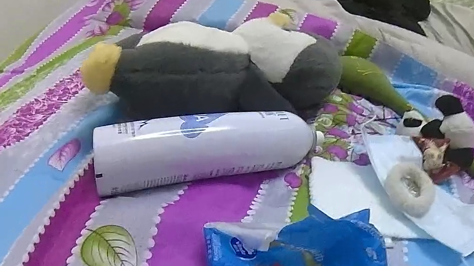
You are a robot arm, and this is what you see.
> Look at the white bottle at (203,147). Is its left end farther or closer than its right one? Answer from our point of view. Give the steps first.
Ends: left (93,166); right (316,137)
Axis, right to left (right, down, forward): x=-0.93, y=0.05, z=-0.36
Result: closer
